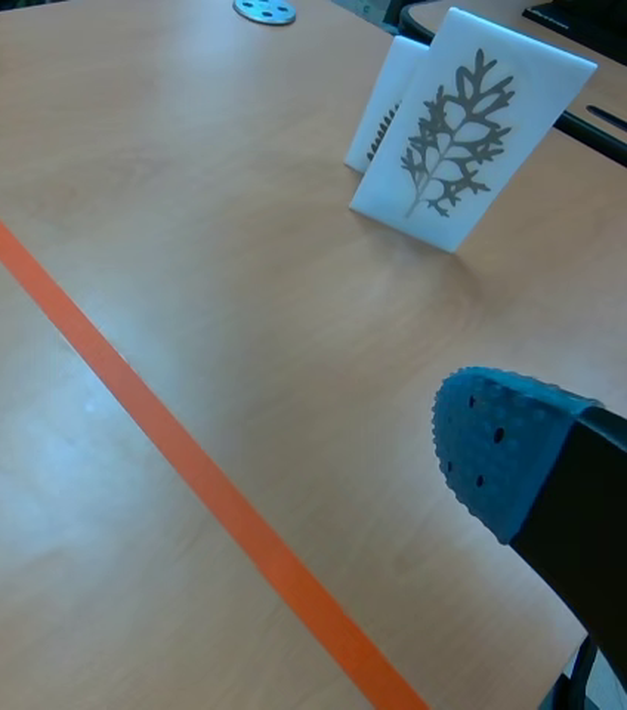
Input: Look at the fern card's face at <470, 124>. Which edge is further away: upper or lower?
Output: lower
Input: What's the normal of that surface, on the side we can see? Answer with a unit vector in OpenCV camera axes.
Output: [-0.37, 0.64, -0.68]
